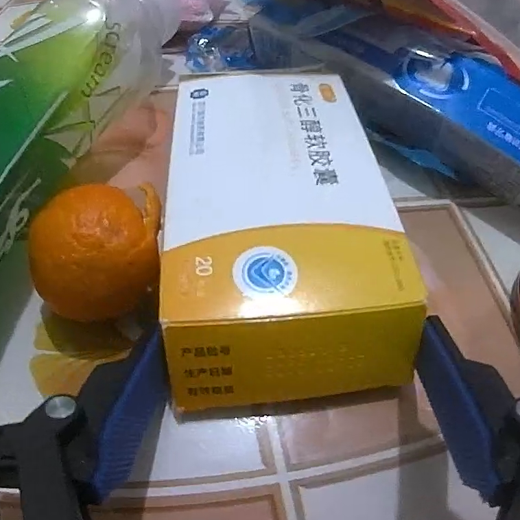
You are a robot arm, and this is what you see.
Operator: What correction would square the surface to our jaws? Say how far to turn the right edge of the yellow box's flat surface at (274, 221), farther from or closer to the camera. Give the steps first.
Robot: Normal (right, down, forward): (0.01, -0.57, -0.82)
Line between the fingertips: (1.00, 0.01, -0.06)
Result: Turn it closer to the camera by 3°.
